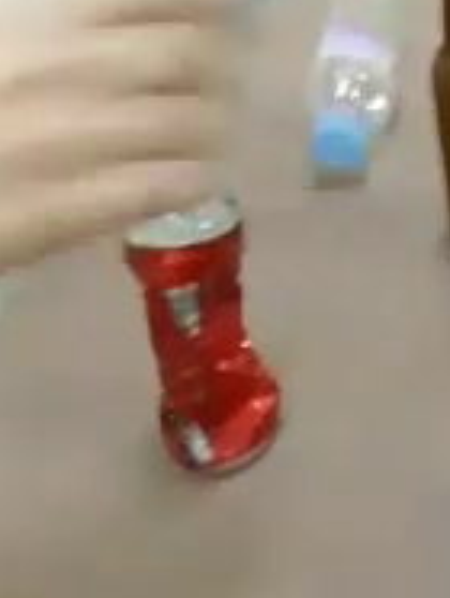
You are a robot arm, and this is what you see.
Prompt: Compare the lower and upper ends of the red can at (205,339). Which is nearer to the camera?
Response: The upper end

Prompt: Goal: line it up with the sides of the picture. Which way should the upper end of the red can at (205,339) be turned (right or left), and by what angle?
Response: Turn it right by 12 degrees

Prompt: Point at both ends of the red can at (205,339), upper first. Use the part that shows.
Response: (178,206) and (233,471)

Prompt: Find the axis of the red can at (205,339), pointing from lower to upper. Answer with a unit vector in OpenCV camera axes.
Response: x=-0.15, y=-0.81, z=-0.56

